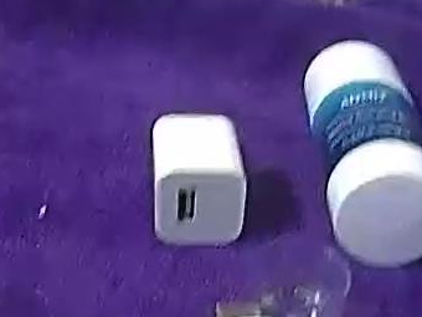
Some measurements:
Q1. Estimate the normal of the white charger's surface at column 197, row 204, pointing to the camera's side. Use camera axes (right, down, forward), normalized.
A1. (0.05, 0.53, -0.84)

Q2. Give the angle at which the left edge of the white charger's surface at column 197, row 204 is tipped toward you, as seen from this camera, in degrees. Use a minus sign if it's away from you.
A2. 2

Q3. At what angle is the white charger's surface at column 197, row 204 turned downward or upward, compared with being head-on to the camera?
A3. 36° down

